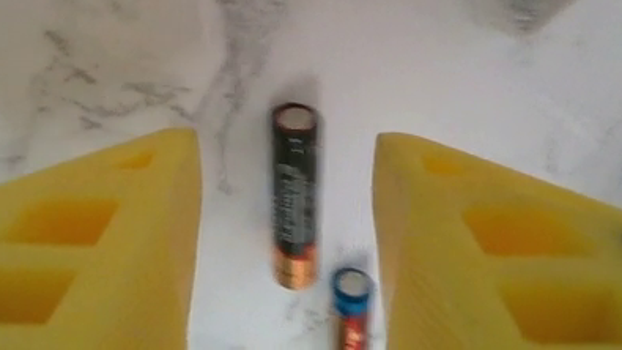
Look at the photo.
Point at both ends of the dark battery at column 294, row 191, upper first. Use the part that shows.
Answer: column 295, row 103 and column 293, row 287
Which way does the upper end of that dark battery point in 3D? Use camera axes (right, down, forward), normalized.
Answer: [0.02, -0.74, -0.68]
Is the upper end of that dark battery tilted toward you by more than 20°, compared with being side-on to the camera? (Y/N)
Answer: Y
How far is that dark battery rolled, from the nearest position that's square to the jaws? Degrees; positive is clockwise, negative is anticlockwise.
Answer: 0
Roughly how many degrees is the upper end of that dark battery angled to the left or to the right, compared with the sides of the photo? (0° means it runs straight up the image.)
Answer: 0°
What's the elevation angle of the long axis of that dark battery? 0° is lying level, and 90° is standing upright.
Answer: 2°
